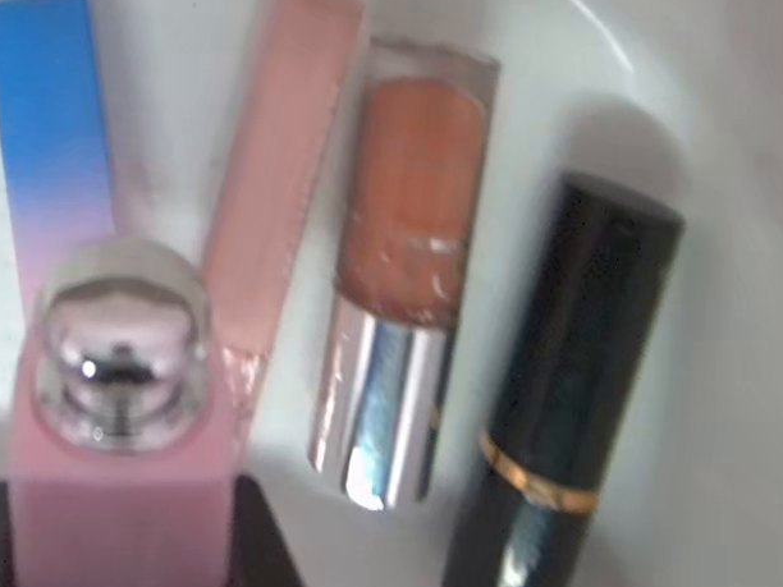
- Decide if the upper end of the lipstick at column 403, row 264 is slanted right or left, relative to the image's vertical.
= Right.
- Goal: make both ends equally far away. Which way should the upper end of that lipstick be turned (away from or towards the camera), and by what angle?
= Turn it 19 degrees away from the camera.
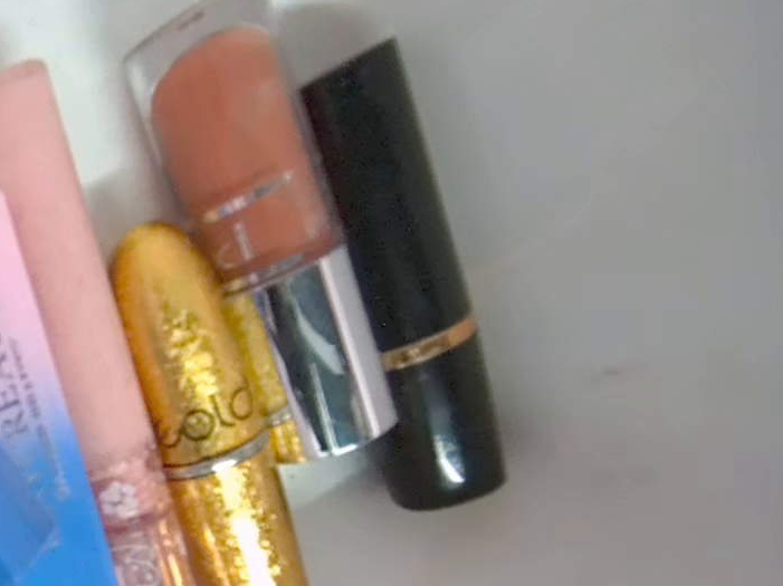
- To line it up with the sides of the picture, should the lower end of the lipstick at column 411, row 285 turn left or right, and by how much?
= Turn it 16 degrees left.
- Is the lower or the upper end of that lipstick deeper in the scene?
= Lower.
